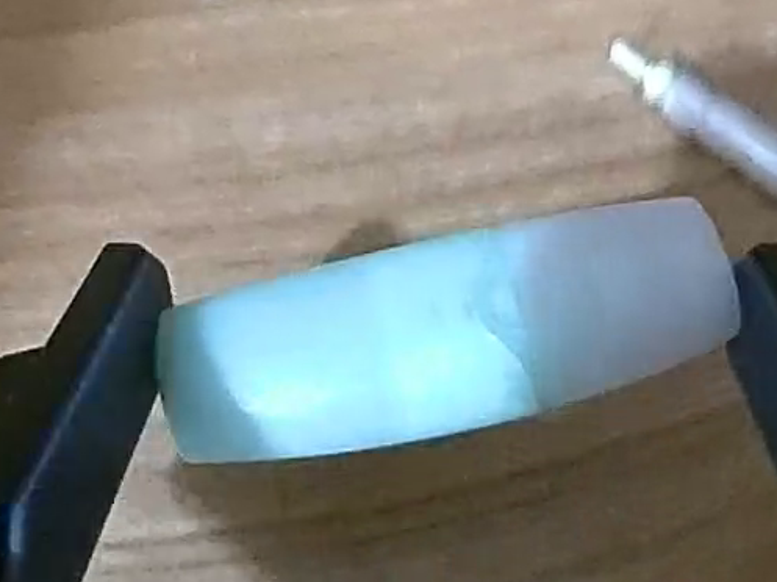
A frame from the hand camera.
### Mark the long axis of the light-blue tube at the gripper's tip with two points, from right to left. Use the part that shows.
x=729, y=265 and x=161, y=397

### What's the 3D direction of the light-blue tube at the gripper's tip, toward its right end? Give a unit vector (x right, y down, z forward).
(0.98, -0.22, 0.04)

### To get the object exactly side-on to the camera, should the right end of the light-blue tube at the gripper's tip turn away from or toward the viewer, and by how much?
turn it 6 degrees toward the viewer

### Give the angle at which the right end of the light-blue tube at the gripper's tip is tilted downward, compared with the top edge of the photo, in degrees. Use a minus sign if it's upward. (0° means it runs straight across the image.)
-13

